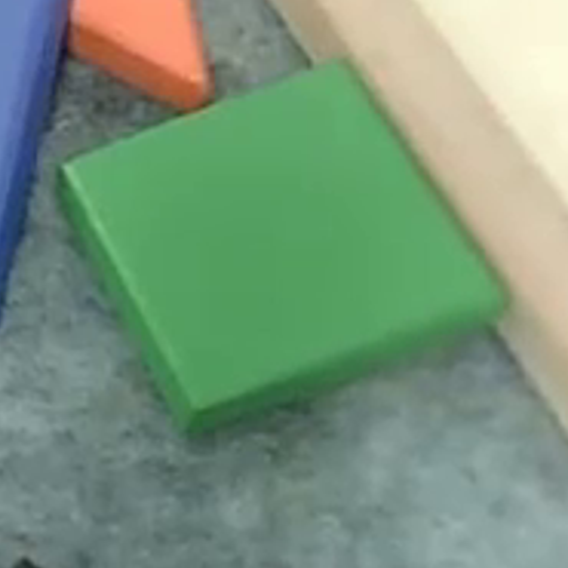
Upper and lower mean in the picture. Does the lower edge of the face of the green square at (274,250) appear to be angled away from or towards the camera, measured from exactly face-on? towards
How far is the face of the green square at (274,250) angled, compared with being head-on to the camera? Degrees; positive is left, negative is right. -13
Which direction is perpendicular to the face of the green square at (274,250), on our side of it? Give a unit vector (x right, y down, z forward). (0.21, -0.42, -0.88)
